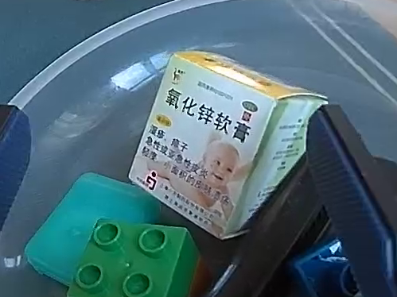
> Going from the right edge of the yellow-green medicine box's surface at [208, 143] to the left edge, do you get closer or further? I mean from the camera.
further
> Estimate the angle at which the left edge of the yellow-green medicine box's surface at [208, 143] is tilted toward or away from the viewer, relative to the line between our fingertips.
away by 40°
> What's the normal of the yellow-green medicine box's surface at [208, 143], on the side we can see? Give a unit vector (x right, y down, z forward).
x=-0.59, y=0.01, z=-0.81
